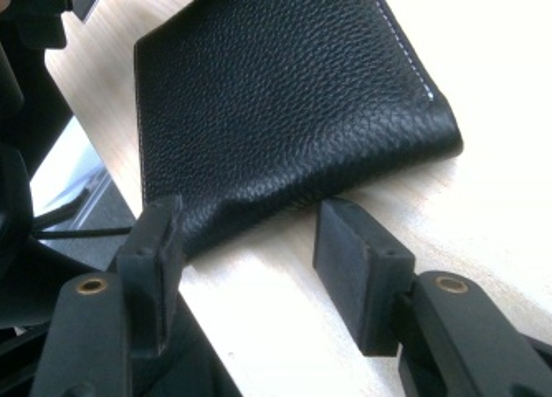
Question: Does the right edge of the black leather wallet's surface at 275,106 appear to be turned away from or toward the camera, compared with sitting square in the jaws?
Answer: toward

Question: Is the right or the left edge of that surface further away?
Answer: left

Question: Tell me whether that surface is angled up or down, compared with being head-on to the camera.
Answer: up

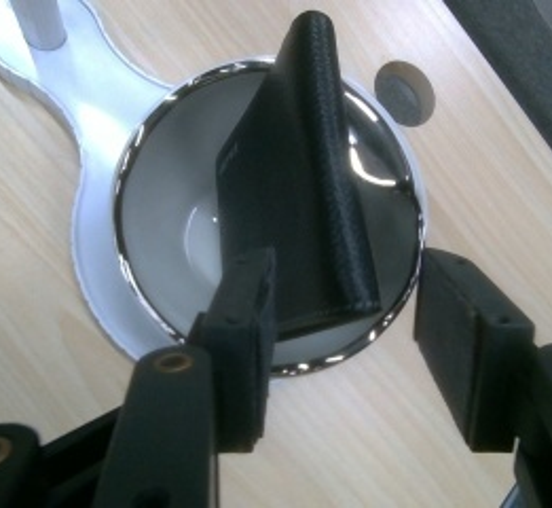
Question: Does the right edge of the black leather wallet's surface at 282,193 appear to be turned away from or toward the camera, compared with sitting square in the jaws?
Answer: toward

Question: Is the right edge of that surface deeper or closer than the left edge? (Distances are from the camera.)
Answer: closer

